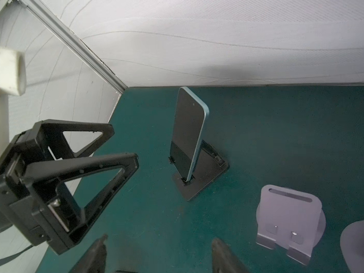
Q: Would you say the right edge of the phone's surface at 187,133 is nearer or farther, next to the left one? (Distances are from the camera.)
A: nearer
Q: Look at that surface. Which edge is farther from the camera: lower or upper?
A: the lower edge
